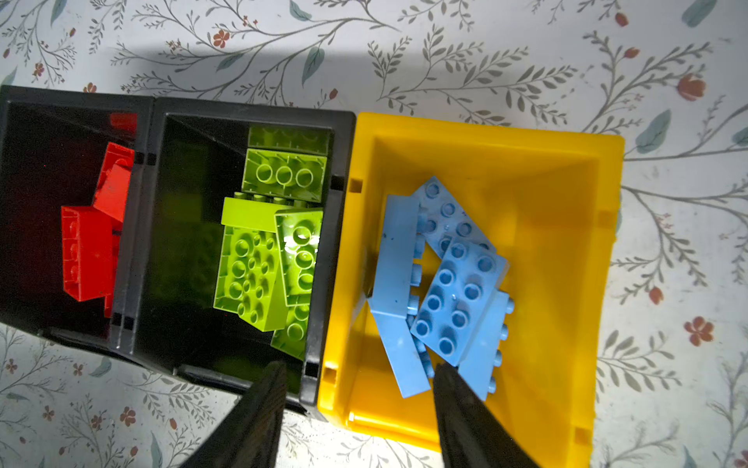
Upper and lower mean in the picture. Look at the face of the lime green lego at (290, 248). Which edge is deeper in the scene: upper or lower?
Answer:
lower
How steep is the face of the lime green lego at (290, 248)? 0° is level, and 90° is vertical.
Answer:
14°
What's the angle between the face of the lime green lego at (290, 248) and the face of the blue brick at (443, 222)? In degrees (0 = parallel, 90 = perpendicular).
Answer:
13°
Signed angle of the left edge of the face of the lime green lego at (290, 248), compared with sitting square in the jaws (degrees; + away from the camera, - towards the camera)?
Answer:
-4
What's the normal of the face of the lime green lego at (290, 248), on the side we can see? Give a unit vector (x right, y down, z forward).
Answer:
x=0.10, y=0.10, z=-0.99
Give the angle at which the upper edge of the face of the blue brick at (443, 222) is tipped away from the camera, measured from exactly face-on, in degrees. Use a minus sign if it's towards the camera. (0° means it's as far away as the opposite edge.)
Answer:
3
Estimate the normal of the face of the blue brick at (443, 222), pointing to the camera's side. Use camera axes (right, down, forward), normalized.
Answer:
x=-0.11, y=-0.01, z=-0.99
